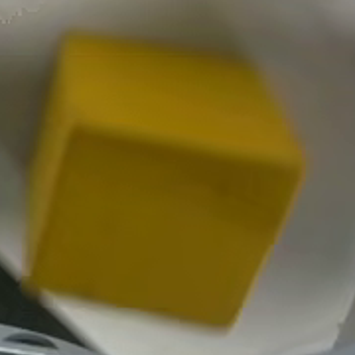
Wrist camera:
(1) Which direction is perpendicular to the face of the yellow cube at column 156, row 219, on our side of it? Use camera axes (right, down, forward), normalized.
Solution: [0.12, 0.55, -0.83]
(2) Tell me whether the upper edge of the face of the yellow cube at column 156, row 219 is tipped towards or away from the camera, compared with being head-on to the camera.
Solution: Towards
